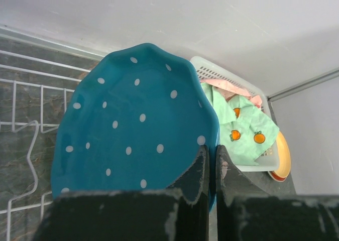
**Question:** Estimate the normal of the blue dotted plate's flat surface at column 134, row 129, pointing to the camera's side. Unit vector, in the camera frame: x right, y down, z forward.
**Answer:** x=-0.60, y=-0.16, z=-0.79

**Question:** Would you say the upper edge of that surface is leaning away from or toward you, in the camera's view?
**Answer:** away

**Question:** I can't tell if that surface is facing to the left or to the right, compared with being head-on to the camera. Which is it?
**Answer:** left

